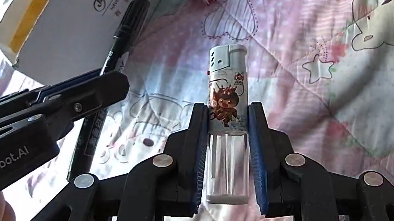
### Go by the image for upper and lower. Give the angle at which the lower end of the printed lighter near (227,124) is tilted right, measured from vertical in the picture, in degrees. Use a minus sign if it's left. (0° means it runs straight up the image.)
0

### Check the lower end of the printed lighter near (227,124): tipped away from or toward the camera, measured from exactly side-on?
Toward

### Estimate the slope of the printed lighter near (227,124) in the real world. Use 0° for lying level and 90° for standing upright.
4 degrees

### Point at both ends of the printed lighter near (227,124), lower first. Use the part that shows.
(227,203) and (228,44)

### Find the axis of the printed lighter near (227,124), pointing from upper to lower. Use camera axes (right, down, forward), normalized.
x=-0.05, y=0.97, z=-0.23

